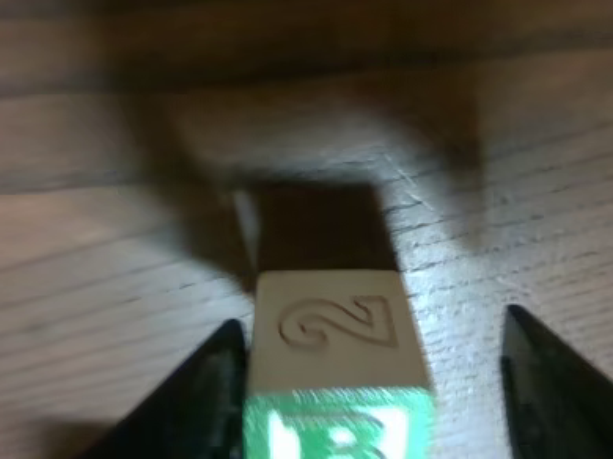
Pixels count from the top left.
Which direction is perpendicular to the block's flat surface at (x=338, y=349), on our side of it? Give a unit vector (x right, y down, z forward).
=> (-0.02, -0.80, -0.60)
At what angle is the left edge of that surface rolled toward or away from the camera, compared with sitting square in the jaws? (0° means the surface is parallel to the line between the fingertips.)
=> 2 degrees toward.
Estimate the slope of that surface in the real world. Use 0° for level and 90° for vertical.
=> 86 degrees.
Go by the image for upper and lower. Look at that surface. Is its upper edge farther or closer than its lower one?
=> Farther.
